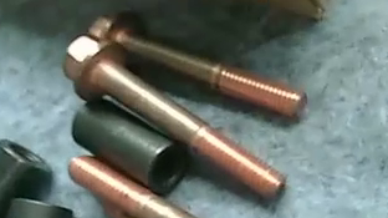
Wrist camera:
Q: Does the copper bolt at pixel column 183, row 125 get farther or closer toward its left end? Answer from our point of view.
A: Farther
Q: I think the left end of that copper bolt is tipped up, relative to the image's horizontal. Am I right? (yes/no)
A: Yes
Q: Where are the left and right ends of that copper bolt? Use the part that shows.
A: column 67, row 49 and column 282, row 190
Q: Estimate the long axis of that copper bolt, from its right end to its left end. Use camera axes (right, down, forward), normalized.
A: (-0.78, -0.51, 0.37)
